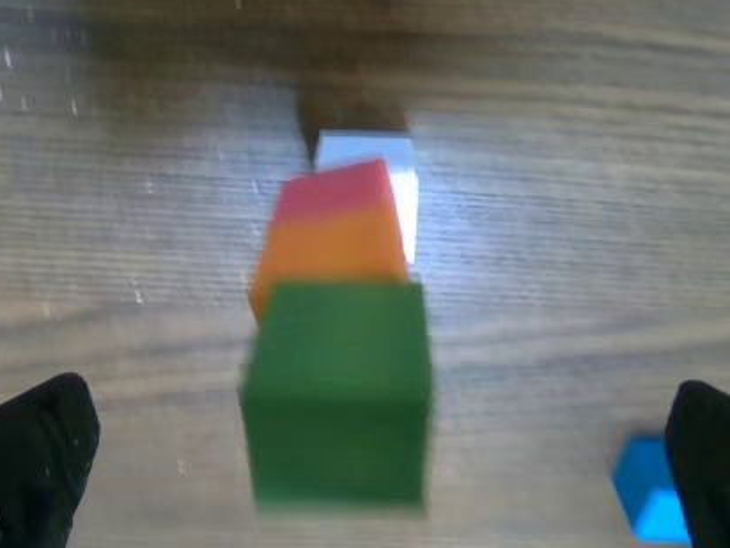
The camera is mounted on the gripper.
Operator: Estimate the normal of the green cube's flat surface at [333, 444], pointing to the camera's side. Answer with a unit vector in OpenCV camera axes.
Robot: (-0.05, 0.46, -0.88)
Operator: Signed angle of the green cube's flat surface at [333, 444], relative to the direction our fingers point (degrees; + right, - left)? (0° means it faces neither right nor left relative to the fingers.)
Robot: -1
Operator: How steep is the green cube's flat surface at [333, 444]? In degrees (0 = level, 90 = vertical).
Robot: 5°
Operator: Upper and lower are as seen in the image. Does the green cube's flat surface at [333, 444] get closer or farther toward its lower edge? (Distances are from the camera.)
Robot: farther
